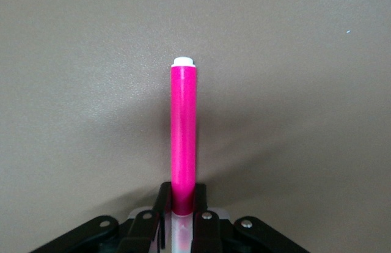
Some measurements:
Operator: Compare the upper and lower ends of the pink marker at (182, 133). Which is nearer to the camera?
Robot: the upper end
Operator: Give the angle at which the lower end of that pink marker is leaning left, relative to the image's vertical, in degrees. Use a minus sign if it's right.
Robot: 0
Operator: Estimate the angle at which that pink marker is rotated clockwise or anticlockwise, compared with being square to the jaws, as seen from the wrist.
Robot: clockwise by 2 degrees
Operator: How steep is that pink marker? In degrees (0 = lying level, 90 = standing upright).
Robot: 3 degrees
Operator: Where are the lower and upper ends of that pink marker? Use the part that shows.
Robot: (182, 215) and (183, 57)
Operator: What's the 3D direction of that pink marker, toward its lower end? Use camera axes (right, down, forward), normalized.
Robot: [-0.01, 0.98, 0.19]
